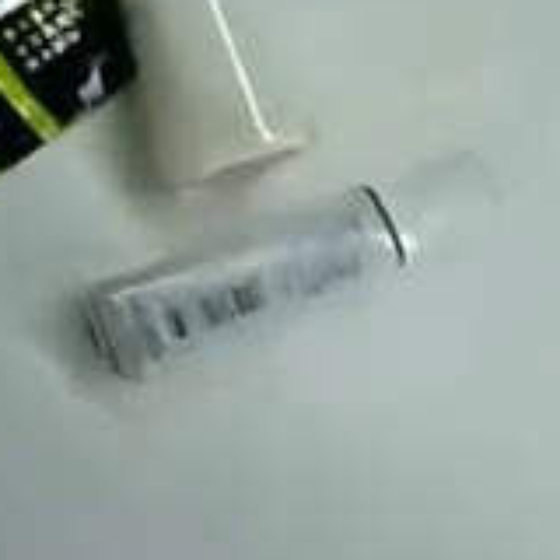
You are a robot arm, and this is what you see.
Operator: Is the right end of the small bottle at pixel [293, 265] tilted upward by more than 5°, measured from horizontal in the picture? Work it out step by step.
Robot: Ends: right [488, 174]; left [89, 332]
Result: Yes
